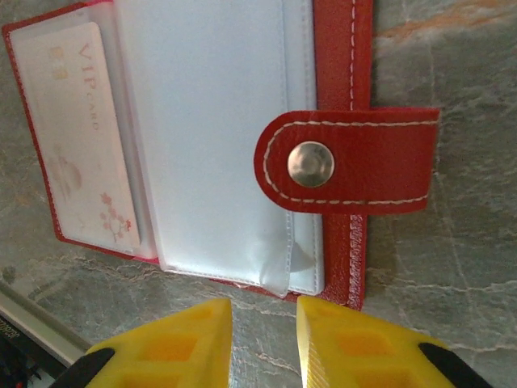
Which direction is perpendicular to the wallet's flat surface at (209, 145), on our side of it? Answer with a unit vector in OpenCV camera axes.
x=-0.40, y=0.29, z=-0.87

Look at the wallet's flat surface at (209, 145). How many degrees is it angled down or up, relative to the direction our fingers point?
8° up

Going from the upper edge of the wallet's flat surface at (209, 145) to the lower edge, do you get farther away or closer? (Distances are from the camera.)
farther away

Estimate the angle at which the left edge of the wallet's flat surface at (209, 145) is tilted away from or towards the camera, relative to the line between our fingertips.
23° away from the camera

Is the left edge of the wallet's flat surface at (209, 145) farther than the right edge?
yes

